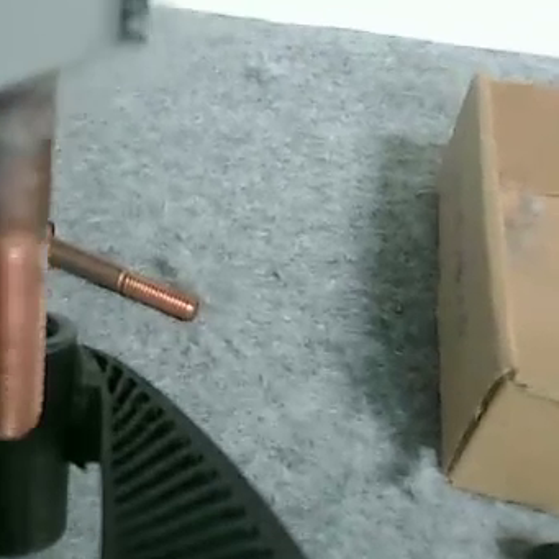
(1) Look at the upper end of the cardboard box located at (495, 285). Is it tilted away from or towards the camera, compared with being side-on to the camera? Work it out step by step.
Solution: Ends: upper (503, 76); lower (486, 500)
Axis, lower to upper (right, down, forward): [0.22, -0.64, 0.74]
Result: away
